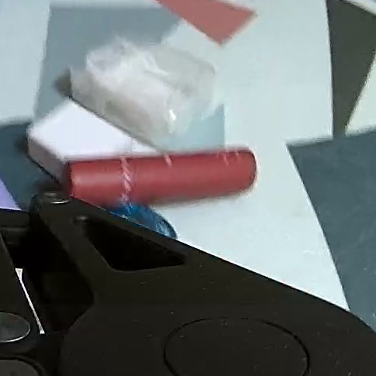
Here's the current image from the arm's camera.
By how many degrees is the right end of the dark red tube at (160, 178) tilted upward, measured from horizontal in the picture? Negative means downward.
3

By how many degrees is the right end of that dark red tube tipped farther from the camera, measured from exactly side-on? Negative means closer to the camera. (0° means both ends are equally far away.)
25

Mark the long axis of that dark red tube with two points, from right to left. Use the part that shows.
(256, 172) and (62, 181)

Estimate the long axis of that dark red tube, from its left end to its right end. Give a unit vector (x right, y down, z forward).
[0.89, -0.02, 0.46]

